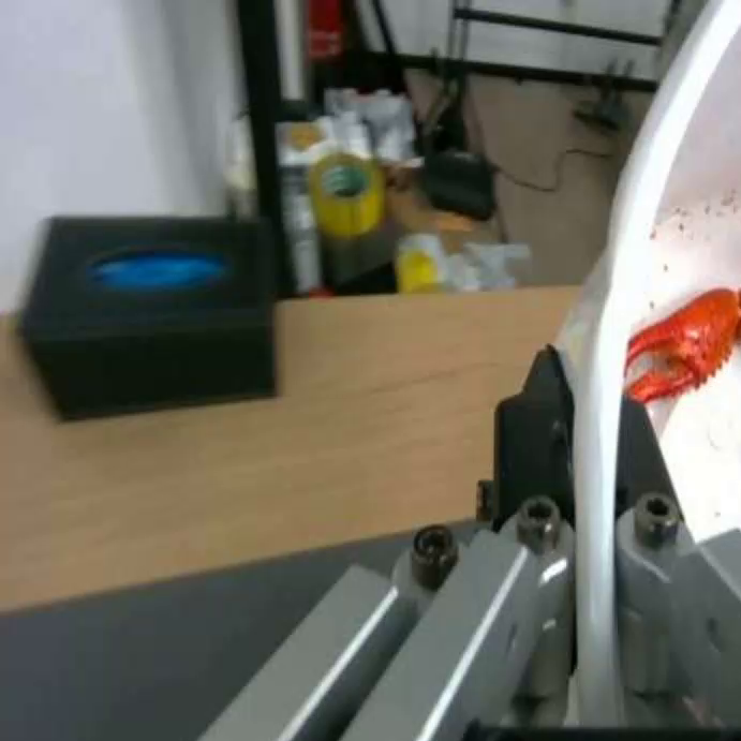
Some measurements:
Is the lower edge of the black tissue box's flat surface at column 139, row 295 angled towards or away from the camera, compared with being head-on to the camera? towards
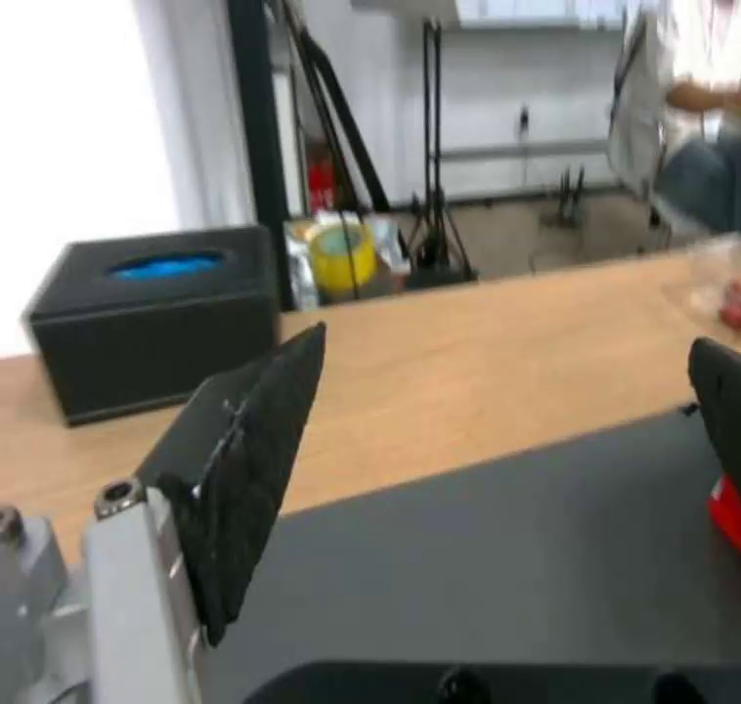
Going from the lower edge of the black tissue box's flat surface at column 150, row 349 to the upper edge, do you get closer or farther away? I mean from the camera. closer
